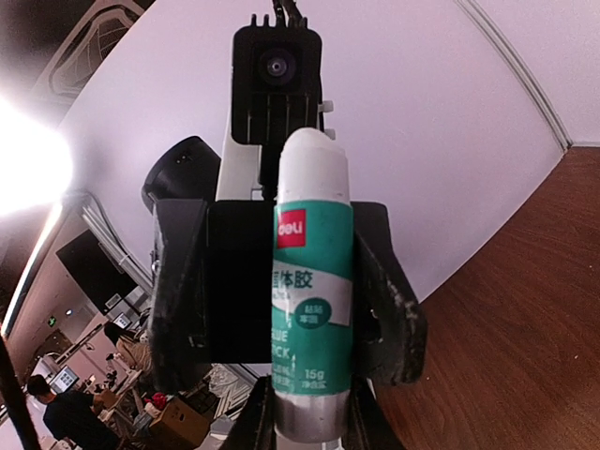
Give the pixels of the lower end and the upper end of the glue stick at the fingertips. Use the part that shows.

(311, 442) and (312, 128)

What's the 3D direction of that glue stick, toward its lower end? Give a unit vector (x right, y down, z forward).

[0.00, 0.99, -0.17]

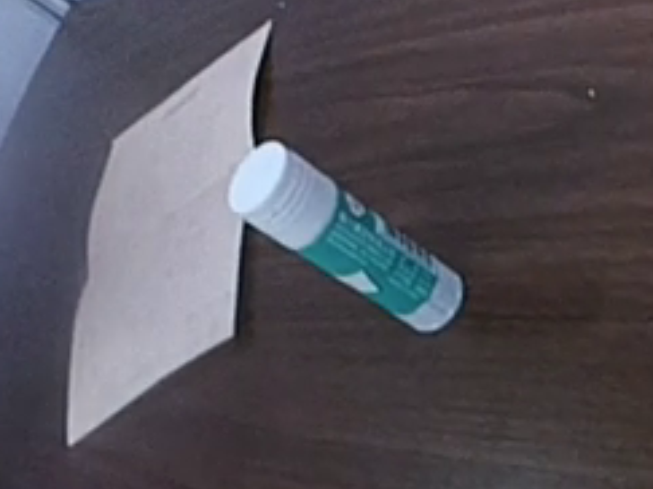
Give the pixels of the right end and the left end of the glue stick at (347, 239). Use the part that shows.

(457, 313) and (238, 166)

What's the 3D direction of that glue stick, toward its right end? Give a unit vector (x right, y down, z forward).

[0.68, 0.44, 0.58]

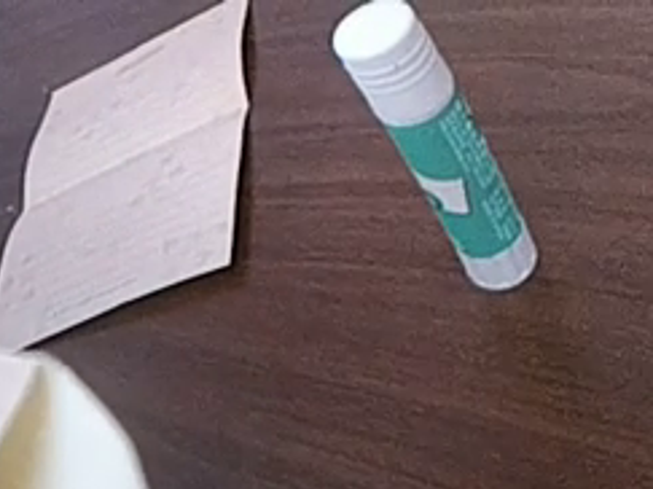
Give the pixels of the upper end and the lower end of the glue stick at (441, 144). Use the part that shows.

(358, 7) and (511, 287)

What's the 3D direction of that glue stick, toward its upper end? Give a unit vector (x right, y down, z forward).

[-0.45, -0.65, -0.62]

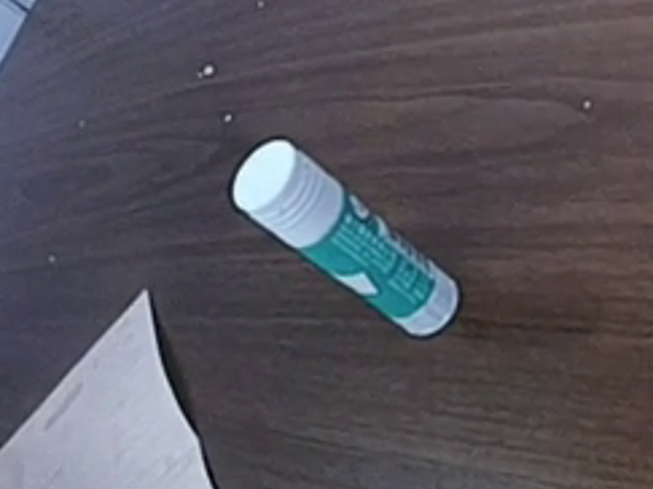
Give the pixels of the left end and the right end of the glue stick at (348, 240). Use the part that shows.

(245, 159) and (449, 322)

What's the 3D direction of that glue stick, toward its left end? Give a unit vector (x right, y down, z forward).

[-0.62, -0.48, -0.61]

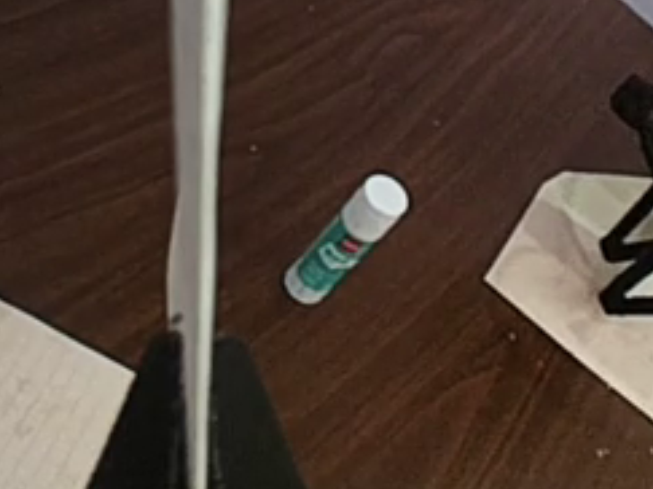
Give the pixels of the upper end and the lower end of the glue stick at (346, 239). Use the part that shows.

(397, 181) and (293, 296)

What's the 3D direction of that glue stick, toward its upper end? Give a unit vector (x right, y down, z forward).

[0.46, -0.53, -0.71]

